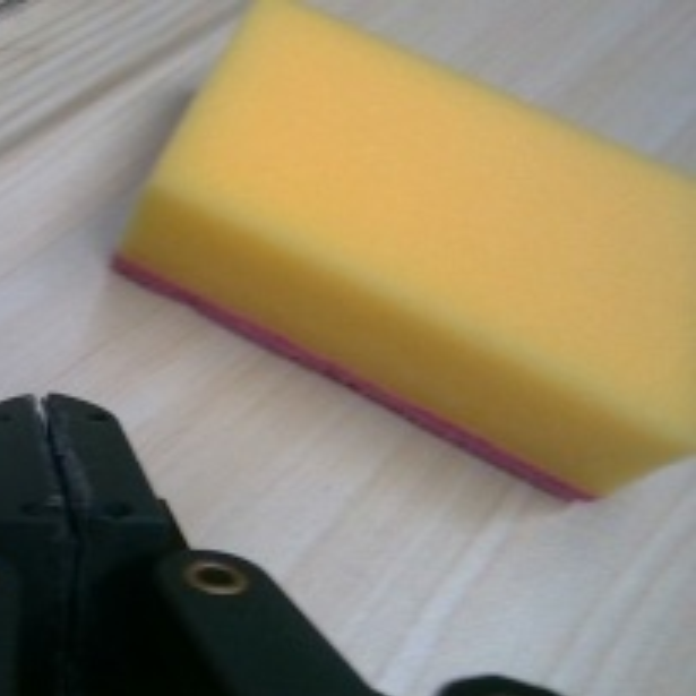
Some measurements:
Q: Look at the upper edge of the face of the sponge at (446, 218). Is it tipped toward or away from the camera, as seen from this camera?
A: away
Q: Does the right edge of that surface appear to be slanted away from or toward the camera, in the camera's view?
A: away
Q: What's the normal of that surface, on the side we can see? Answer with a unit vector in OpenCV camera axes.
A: (0.49, -0.47, -0.73)
